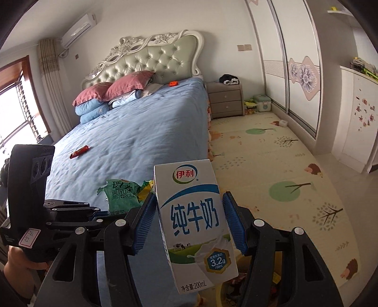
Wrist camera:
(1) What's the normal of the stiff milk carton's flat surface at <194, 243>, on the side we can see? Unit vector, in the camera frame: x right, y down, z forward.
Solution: x=0.12, y=-0.44, z=-0.89
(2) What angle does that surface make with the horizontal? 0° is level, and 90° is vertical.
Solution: 36°
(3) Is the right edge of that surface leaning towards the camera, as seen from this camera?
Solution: nope
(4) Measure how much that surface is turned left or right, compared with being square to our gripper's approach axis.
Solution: 8° right
